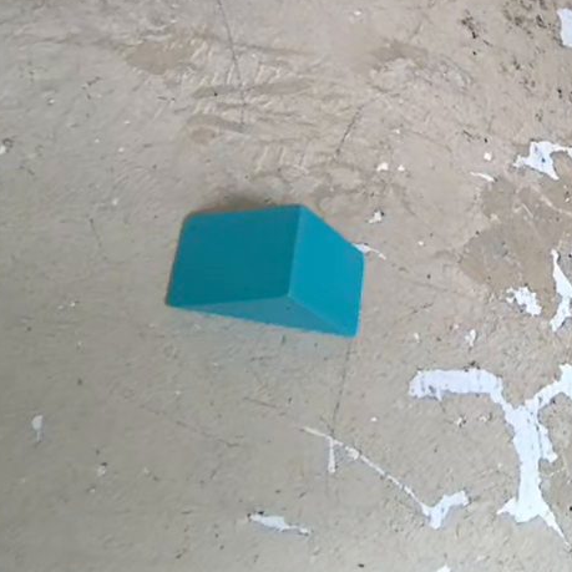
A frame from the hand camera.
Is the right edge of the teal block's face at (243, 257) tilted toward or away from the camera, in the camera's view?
toward

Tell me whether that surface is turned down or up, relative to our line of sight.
up

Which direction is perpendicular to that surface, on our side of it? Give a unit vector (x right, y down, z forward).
[-0.51, -0.35, -0.79]

